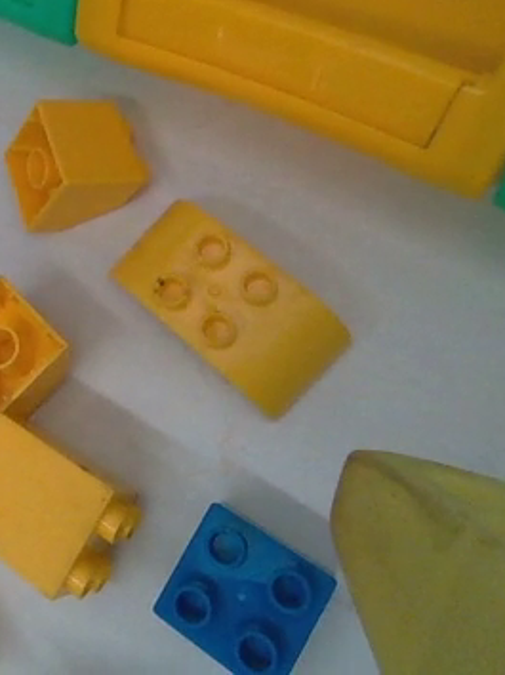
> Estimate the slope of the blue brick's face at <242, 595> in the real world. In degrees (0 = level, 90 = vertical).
5°
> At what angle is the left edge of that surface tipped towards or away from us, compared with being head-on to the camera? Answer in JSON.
{"direction": "away", "degrees": 7}
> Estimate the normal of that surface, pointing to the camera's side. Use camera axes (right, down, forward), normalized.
[-0.11, -0.25, -0.96]
